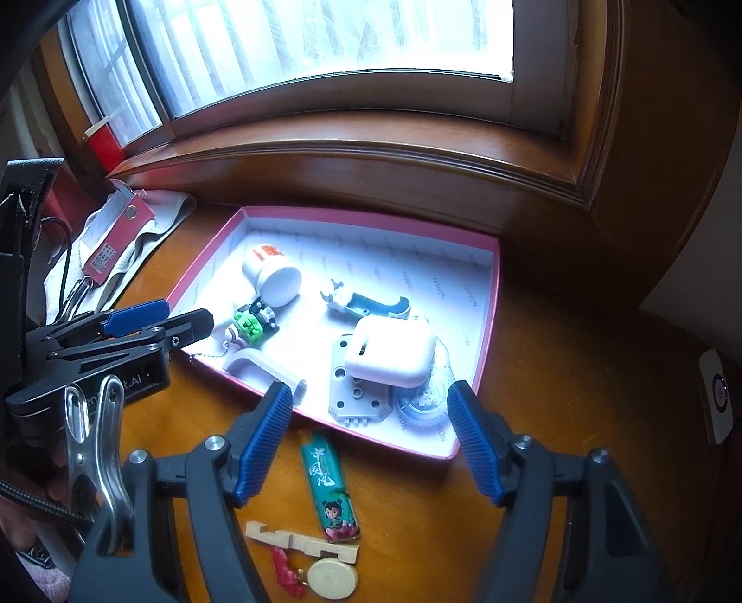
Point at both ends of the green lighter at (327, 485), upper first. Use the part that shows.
(311, 428) and (346, 541)
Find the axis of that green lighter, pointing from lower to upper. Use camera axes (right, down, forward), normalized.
x=-0.31, y=-0.75, z=0.58
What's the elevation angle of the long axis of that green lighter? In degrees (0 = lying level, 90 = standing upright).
0 degrees
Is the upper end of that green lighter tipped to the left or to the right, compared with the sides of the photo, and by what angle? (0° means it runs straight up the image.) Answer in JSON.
{"direction": "left", "degrees": 17}
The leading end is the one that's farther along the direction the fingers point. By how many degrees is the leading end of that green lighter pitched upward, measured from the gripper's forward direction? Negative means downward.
39
